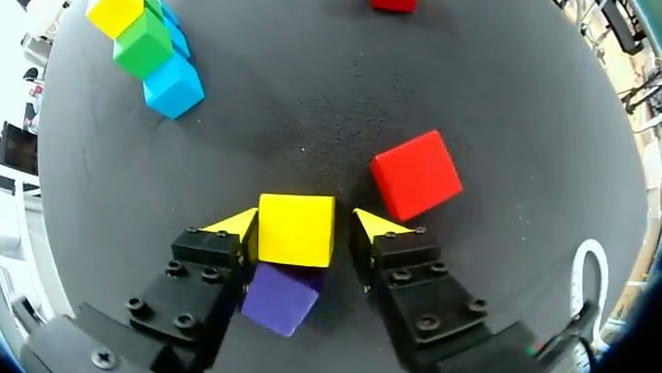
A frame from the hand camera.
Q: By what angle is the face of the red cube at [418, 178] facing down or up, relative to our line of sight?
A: 5 degrees up
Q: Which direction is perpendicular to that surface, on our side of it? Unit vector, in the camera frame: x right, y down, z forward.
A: (-0.08, -0.05, -1.00)
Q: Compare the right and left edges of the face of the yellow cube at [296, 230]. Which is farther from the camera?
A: the left edge
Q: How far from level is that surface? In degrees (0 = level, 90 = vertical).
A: 0 degrees
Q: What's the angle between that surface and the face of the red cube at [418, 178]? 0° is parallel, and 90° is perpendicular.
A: 0 degrees
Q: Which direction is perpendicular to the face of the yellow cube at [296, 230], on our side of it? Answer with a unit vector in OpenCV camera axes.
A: (-0.08, -0.04, -1.00)
